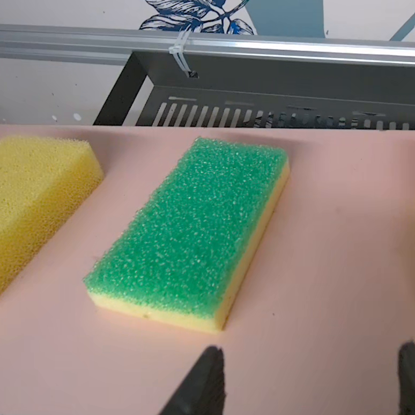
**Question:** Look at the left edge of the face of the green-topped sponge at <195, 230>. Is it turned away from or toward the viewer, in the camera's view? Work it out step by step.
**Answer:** Normal (right, down, forward): [-0.23, -0.70, -0.68]
Result: away from the viewer

